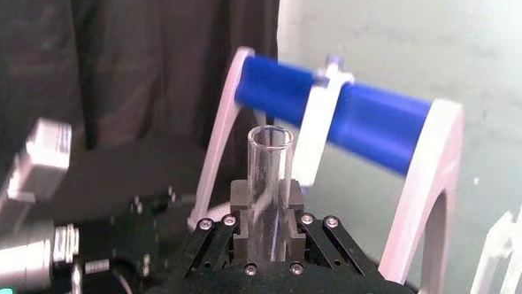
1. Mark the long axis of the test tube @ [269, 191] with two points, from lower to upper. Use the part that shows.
[267, 263] and [272, 125]
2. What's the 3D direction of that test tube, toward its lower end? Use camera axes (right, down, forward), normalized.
(-0.04, 0.95, 0.32)
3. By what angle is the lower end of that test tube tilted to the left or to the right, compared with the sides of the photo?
2 degrees left
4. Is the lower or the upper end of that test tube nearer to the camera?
Upper
